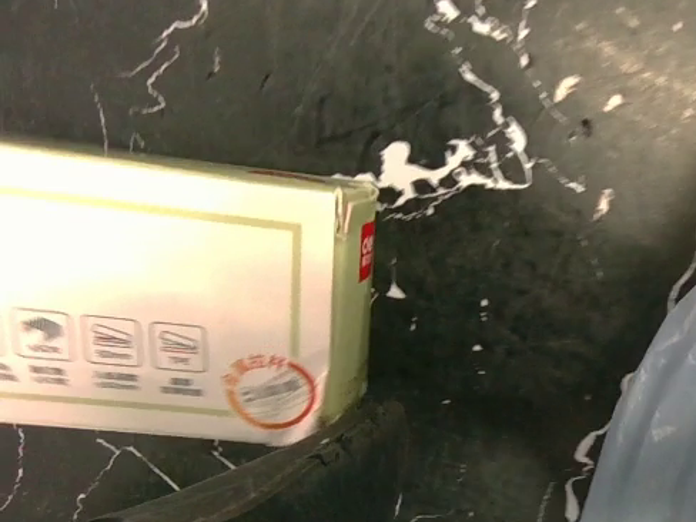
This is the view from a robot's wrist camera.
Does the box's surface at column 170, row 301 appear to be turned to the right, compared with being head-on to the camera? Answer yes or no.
no
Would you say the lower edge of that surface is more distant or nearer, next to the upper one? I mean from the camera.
more distant
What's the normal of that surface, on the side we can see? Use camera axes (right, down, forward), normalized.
x=-0.22, y=0.21, z=-0.95
